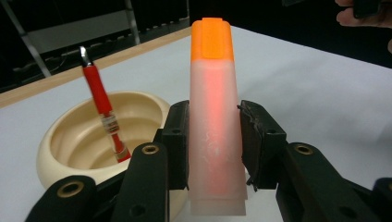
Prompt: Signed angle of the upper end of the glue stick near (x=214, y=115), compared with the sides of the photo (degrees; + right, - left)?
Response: -2

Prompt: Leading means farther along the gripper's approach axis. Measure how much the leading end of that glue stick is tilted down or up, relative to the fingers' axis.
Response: 52 degrees up.

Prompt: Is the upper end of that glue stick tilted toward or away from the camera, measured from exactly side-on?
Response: Away from the camera.

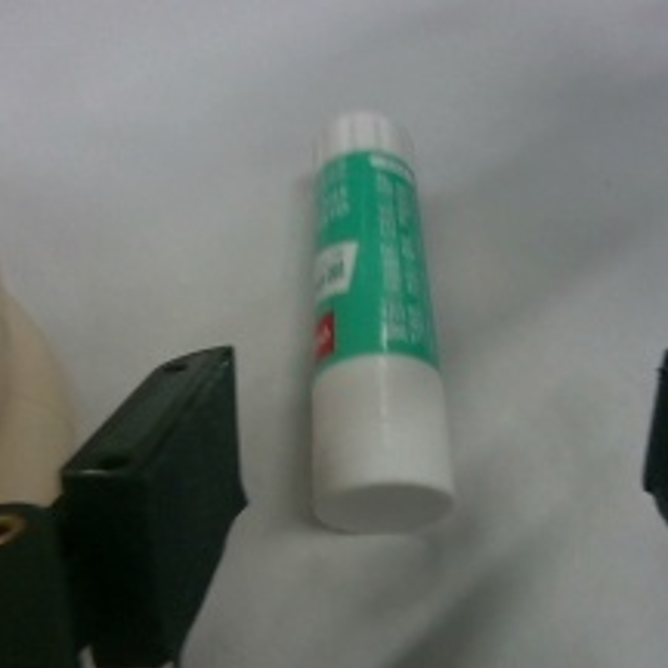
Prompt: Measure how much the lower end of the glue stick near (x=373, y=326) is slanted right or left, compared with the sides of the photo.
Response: 3 degrees right.

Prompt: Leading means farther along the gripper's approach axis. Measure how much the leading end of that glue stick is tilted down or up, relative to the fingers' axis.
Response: 42 degrees up.

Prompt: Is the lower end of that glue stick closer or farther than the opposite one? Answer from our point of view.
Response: Closer.

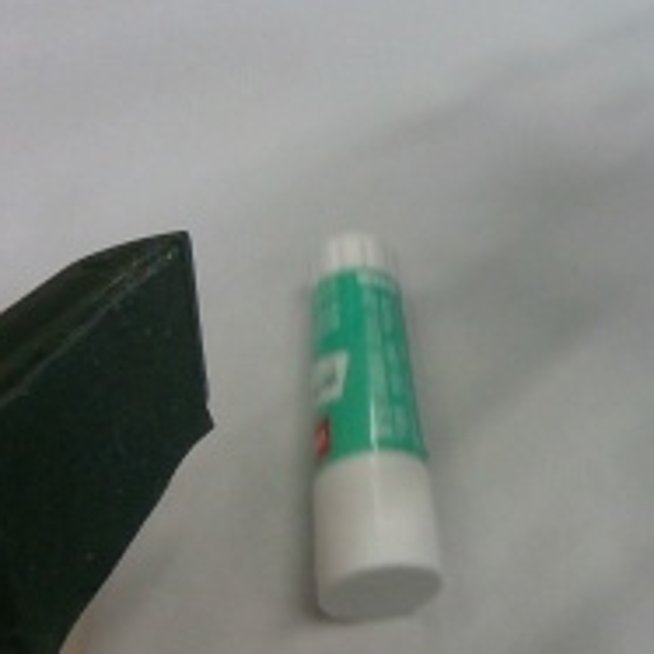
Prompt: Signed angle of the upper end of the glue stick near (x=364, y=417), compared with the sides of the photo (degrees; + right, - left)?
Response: -4

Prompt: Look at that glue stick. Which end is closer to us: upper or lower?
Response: The lower end.

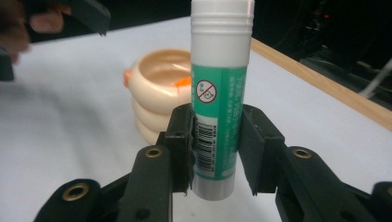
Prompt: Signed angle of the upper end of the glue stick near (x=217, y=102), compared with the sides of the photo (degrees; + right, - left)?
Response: 3

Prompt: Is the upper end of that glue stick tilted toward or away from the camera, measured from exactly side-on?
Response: Toward the camera.

